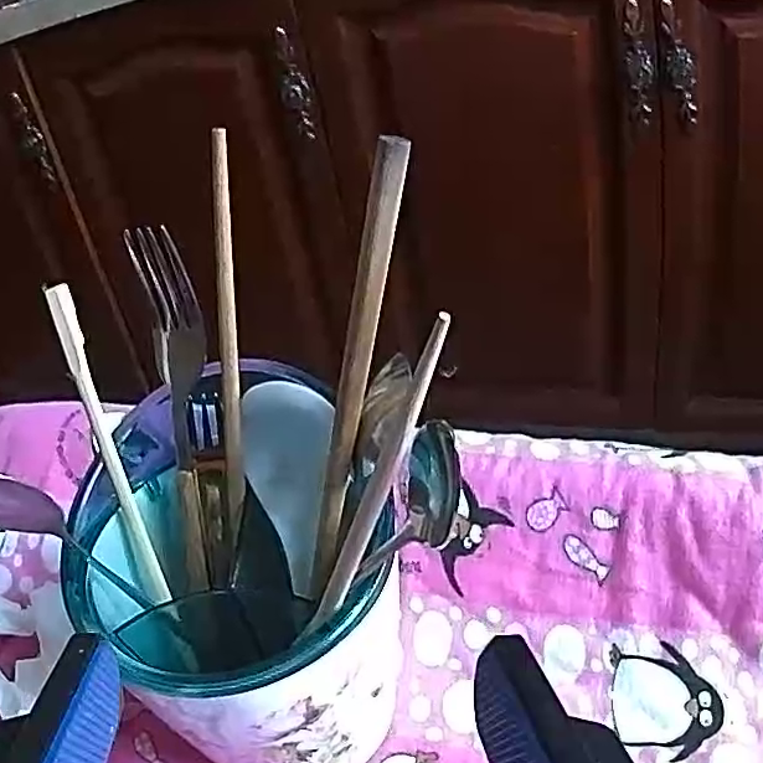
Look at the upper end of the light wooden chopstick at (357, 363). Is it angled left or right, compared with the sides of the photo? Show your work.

Ends: upper (394, 136); lower (316, 590)
Result: right

